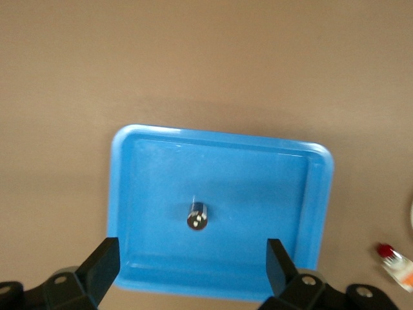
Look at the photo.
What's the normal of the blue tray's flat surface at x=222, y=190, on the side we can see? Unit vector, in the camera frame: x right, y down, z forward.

(0.01, 0.12, -0.99)

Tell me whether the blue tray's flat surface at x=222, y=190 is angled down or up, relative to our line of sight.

Down

